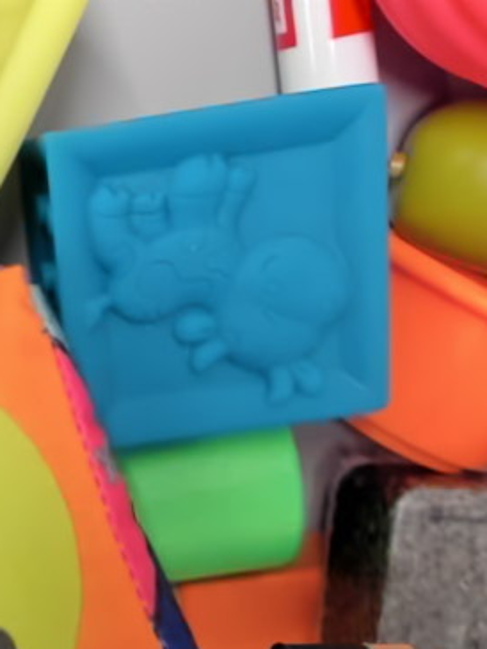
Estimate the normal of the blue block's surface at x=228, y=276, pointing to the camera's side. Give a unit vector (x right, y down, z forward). x=0.31, y=0.14, z=-0.94
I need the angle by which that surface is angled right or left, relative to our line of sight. right by 18°
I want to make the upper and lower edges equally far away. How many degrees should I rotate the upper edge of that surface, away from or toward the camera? turn it away from the camera by 6°
